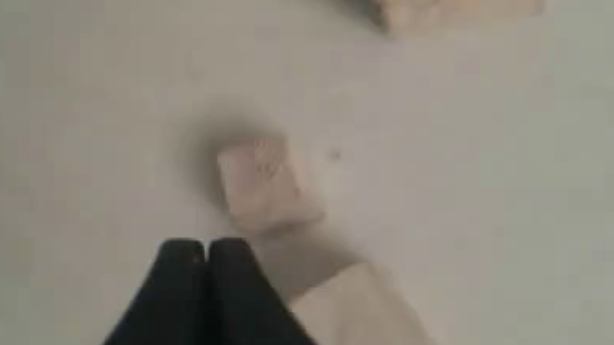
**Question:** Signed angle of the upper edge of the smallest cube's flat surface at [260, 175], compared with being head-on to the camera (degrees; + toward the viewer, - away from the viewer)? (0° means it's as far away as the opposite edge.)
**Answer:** -18

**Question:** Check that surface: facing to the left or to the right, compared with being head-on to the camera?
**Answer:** left

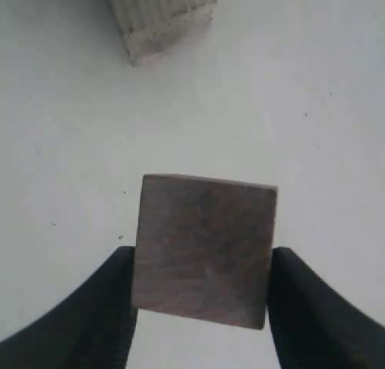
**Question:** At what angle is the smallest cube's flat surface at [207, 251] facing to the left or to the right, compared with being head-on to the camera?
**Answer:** left by 4°

